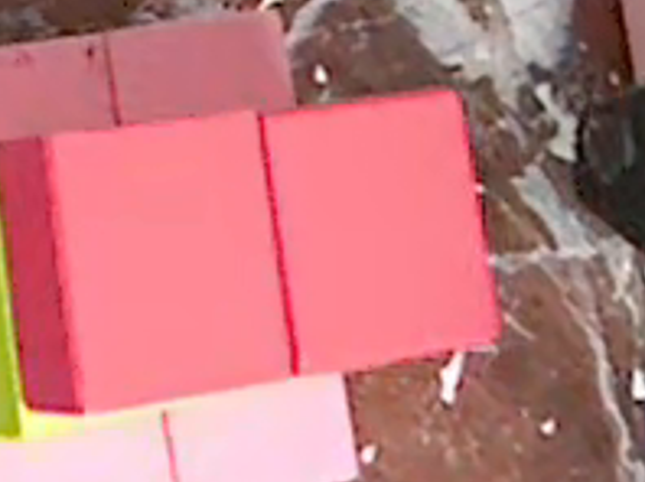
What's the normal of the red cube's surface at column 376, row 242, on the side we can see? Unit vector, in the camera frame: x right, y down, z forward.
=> (0.59, -0.04, -0.81)
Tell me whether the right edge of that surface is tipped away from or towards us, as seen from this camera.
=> Away.
